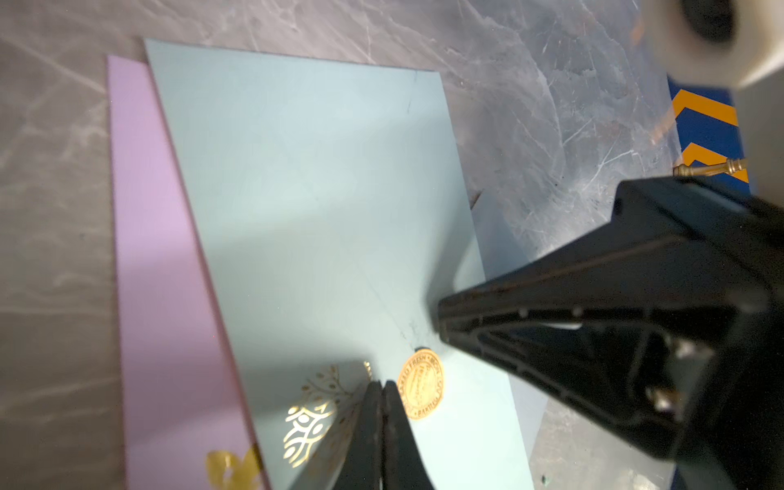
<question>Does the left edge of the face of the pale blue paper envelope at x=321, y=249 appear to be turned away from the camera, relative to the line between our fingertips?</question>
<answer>no</answer>
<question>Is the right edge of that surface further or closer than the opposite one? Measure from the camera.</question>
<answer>further</answer>
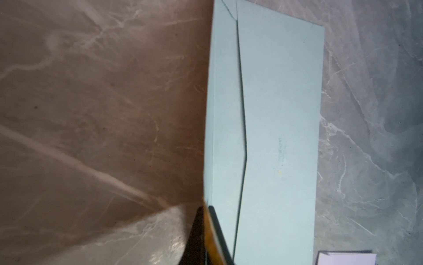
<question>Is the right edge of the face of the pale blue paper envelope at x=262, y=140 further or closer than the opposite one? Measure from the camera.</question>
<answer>further</answer>
